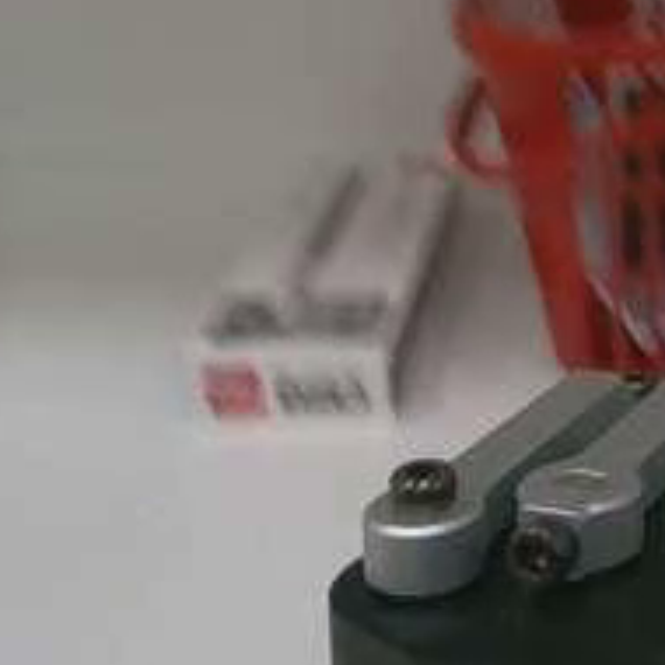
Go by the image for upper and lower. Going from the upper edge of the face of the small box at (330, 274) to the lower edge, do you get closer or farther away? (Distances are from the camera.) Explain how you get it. Normal (right, down, forward): (-0.11, -0.87, -0.49)
Result: Closer.
